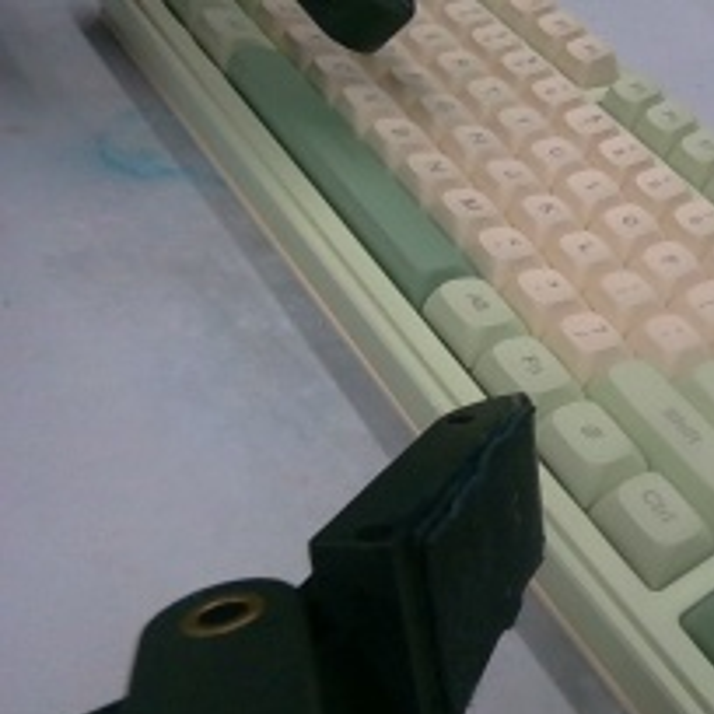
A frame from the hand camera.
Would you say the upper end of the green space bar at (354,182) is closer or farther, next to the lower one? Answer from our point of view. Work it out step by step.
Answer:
Ends: upper (238,50); lower (451,292)
Axis, lower to upper (right, down, forward): (-0.42, -0.62, 0.67)
Result: farther
